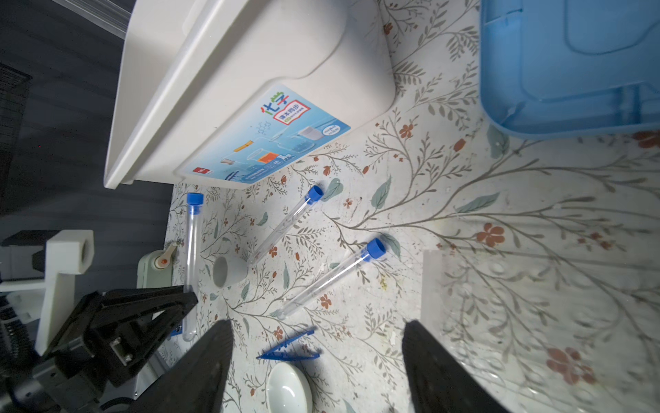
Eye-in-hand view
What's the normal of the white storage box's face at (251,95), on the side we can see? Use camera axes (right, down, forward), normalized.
(0.18, 0.97, -0.18)
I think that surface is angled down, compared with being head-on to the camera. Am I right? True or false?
True
